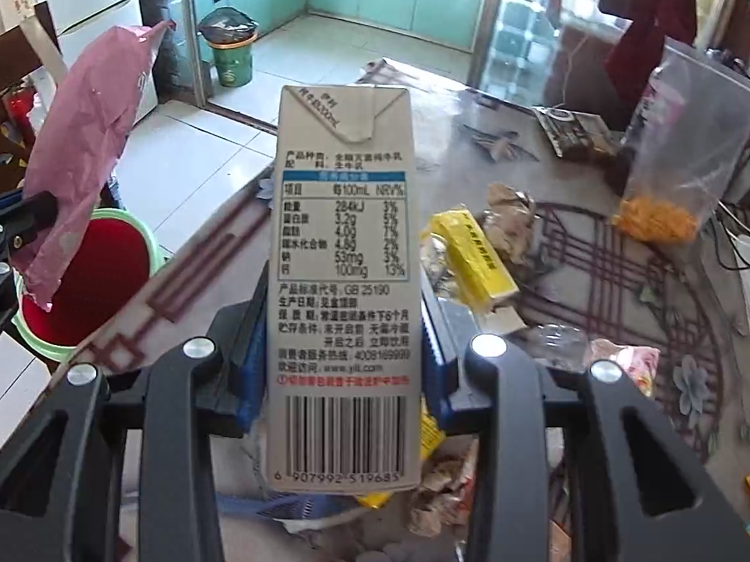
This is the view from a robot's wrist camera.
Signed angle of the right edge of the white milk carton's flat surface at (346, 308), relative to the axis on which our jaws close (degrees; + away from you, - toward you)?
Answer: 1
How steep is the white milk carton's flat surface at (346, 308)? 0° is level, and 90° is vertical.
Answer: 26 deg
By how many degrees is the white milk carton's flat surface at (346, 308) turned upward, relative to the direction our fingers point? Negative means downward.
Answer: 36
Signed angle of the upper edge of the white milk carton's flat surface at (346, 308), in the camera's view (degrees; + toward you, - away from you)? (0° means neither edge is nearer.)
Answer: -2
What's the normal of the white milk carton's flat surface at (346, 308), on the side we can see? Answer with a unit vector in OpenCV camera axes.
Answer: (0.10, -0.10, -0.99)
